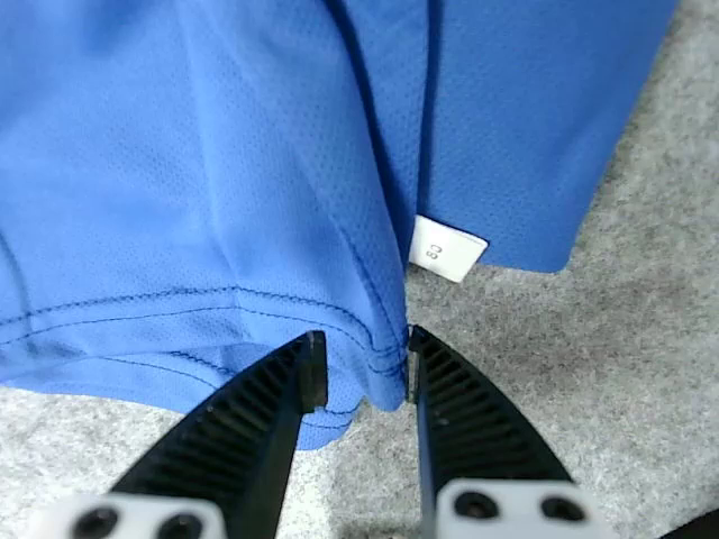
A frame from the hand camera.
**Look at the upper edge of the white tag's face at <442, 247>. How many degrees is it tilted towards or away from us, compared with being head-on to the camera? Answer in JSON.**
{"direction": "towards", "degrees": 38}

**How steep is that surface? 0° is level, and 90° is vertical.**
23°.

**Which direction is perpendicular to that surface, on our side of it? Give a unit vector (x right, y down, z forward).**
(-0.23, 0.64, -0.73)

